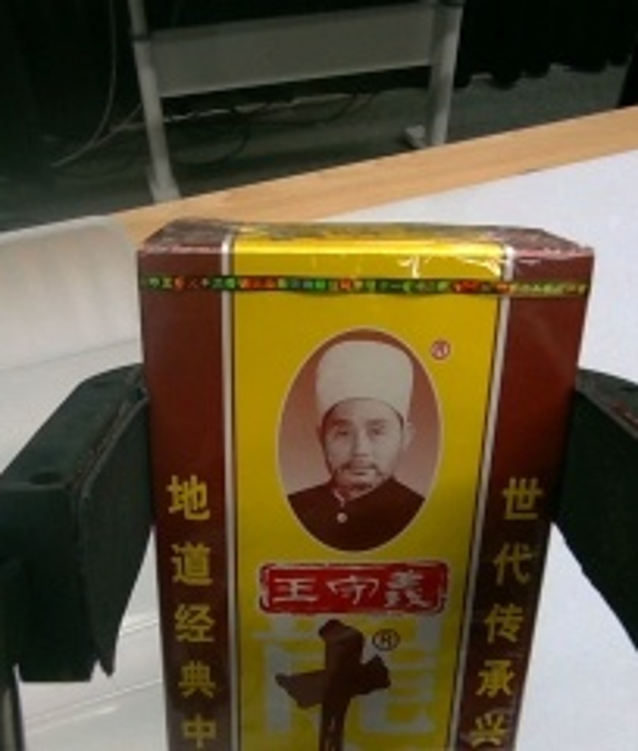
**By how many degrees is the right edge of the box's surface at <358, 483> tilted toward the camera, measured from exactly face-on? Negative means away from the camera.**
-7

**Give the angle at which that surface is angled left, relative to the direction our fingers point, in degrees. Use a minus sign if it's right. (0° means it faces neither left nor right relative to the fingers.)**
-1

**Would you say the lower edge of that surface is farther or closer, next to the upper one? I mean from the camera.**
farther

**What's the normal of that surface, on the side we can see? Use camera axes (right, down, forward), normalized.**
(0.05, 0.28, -0.96)

